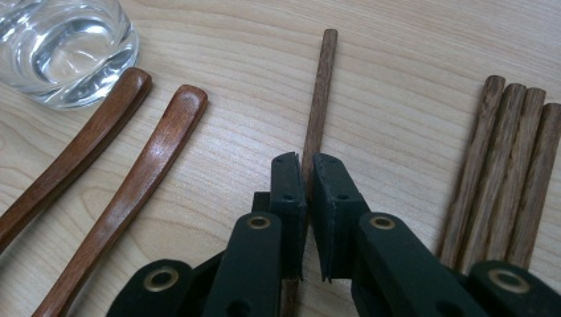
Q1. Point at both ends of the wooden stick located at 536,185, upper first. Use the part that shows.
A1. 556,103 and 517,265

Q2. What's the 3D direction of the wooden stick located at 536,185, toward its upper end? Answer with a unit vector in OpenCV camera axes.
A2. x=0.46, y=-0.84, z=0.28

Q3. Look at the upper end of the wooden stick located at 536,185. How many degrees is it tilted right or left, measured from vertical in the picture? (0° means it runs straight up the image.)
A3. Right by 14 degrees

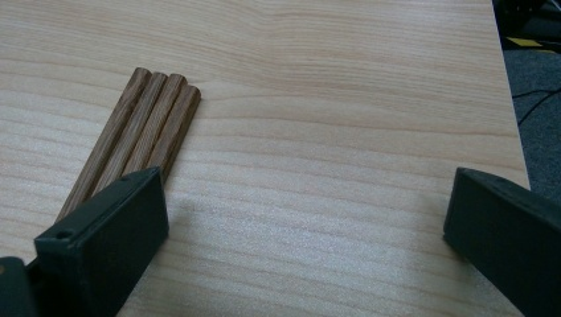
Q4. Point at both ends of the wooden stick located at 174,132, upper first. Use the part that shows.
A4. 195,88 and 153,177

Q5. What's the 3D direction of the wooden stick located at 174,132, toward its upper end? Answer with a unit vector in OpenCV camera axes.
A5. x=0.24, y=-0.87, z=0.42

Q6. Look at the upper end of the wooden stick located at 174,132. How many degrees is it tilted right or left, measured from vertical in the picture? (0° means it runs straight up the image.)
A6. Right by 25 degrees

